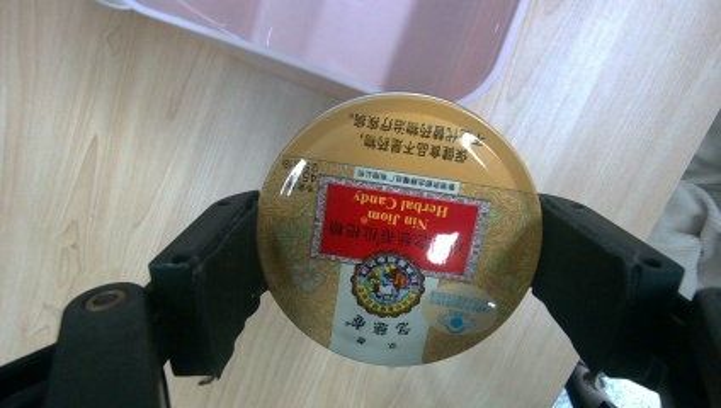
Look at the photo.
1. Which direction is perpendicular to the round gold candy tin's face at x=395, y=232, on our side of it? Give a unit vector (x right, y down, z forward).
x=-0.05, y=0.21, z=-0.98
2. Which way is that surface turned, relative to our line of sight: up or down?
Down.
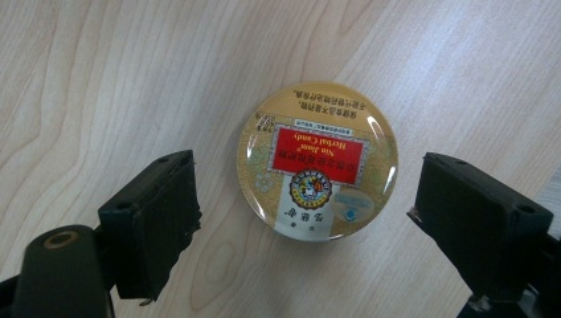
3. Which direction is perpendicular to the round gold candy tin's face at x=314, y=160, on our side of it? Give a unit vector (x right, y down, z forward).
x=-0.07, y=0.09, z=-0.99
